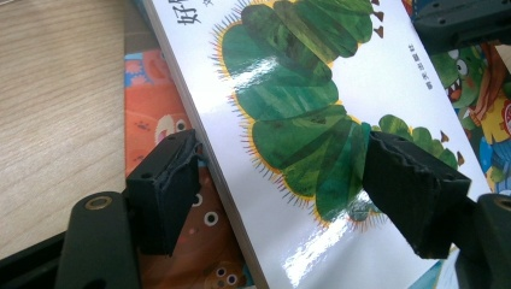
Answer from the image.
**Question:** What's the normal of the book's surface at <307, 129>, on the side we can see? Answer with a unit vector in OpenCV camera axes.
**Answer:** [0.33, -0.19, -0.92]

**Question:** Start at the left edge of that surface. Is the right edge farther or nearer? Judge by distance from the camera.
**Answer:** farther

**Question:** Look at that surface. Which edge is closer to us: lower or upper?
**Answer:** the lower edge

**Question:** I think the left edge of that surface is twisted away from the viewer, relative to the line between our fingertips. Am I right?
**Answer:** no

